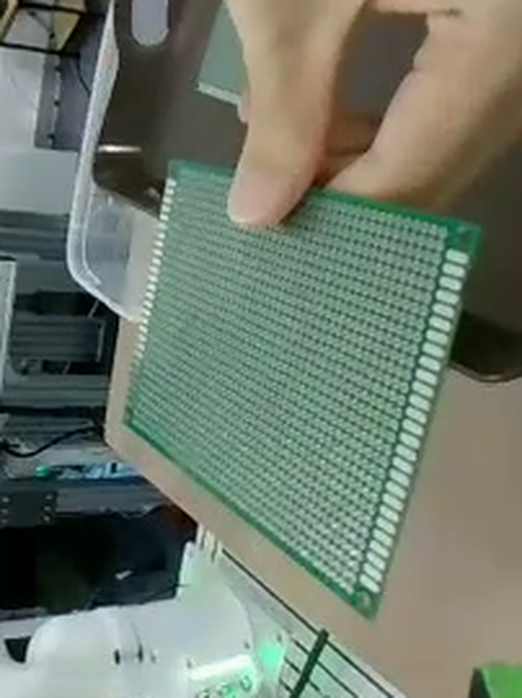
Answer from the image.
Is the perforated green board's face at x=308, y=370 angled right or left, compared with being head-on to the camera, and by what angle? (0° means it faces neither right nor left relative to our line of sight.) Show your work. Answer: Normal (right, down, forward): x=-0.75, y=-0.05, z=-0.66
Result: 46 degrees left
